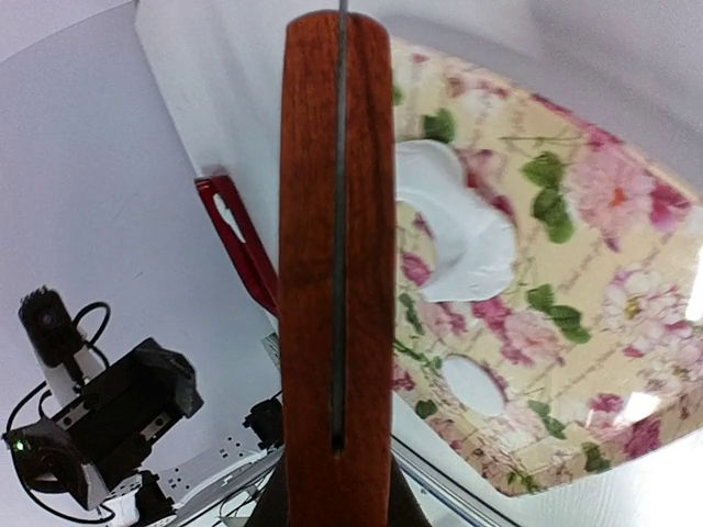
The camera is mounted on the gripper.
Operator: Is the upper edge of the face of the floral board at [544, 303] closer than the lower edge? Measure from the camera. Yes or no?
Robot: yes
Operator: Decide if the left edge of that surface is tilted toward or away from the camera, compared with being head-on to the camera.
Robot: away from the camera
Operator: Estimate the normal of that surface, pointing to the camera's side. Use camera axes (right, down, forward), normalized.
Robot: (-0.76, 0.50, -0.41)
